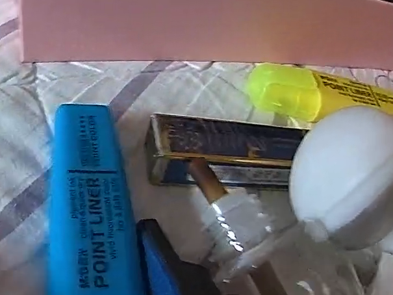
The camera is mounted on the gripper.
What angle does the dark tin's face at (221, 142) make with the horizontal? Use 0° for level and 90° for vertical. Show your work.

Normal (right, down, forward): [0.32, -0.61, -0.73]
Up: [0.30, -0.61, -0.73]
Result: 1 degree.

